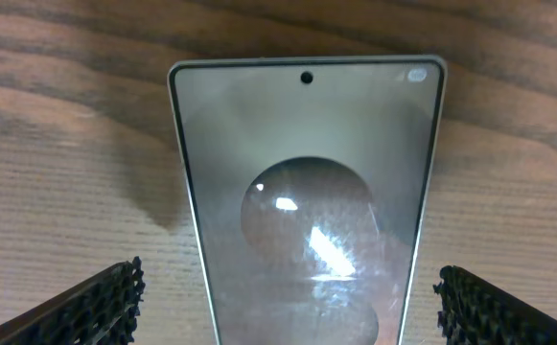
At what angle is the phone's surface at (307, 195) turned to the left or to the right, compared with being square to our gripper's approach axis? 4 degrees to the right
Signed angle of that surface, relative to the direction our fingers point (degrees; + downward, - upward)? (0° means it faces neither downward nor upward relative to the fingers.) -5
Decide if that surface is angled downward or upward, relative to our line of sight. Downward
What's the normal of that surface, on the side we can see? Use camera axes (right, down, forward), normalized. (0.01, 0.37, -0.93)
